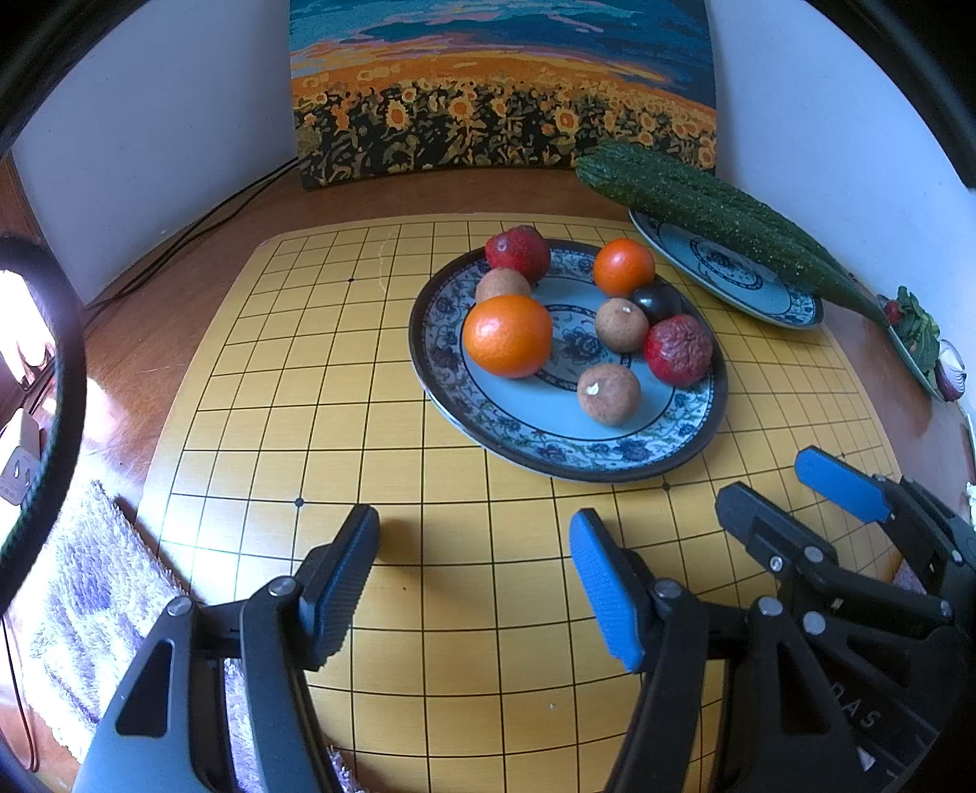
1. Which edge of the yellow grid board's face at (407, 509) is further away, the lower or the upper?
upper
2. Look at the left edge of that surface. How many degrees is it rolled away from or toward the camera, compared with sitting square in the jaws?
0 deg
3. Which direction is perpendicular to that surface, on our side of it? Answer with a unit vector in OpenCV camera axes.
(0.04, -0.59, -0.80)
